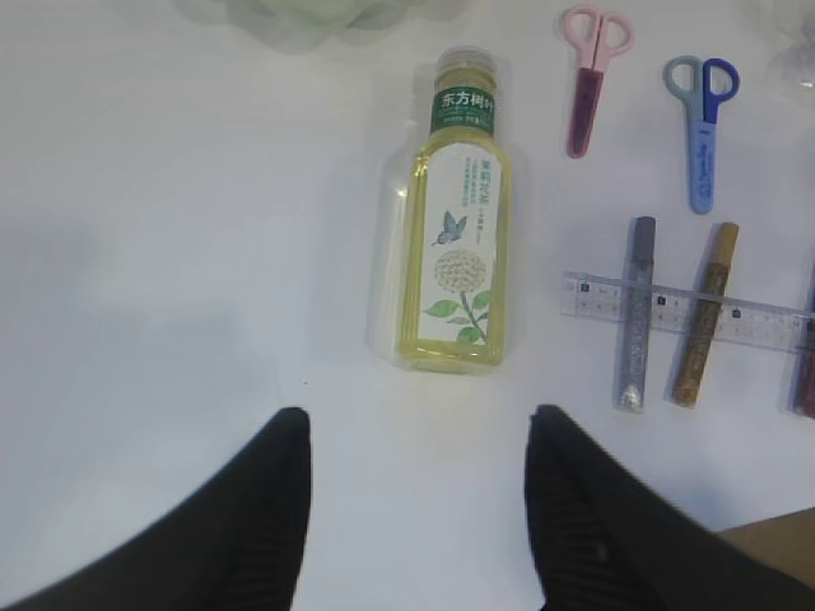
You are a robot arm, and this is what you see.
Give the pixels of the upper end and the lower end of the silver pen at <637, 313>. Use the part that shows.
<645, 216> and <630, 410>
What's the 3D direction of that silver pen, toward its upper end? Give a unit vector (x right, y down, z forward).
x=0.18, y=-0.95, z=0.25
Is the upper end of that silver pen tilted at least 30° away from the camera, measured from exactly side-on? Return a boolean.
false
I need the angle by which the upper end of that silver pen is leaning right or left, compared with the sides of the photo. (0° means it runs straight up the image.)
4° right
